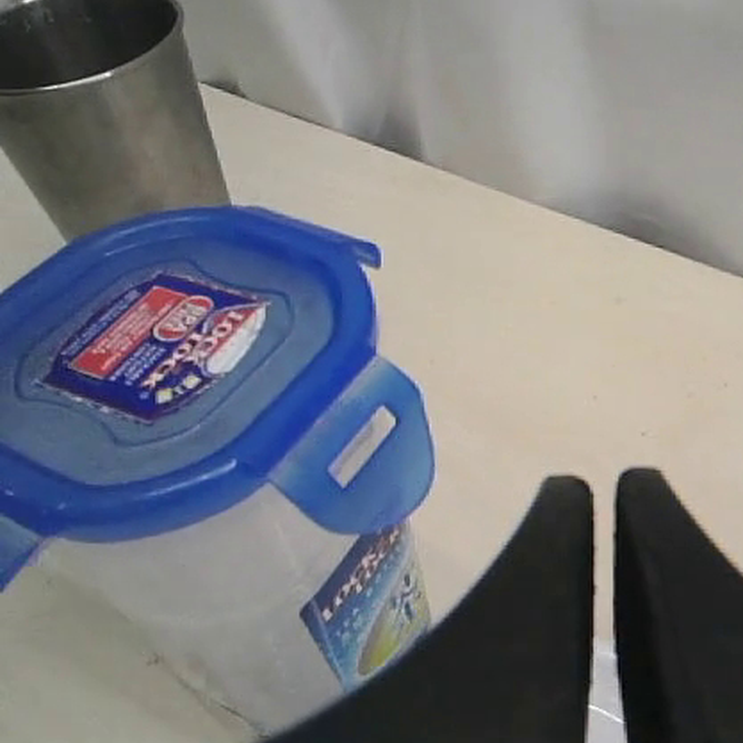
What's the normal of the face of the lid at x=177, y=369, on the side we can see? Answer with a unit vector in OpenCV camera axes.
[-0.17, -0.70, -0.70]
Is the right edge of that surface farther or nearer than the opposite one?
nearer
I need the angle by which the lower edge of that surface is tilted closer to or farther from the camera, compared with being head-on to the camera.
closer to the camera by 47 degrees
